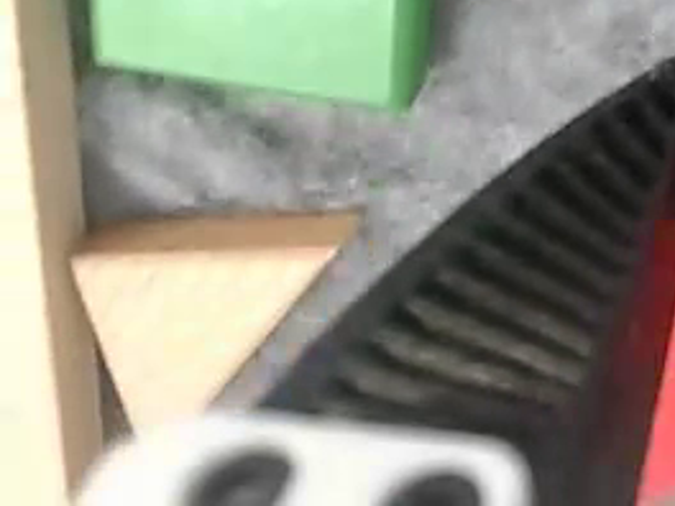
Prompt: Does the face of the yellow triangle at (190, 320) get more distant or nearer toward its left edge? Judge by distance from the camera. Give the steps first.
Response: Normal (right, down, forward): (-0.34, 0.60, -0.73)
Result: more distant

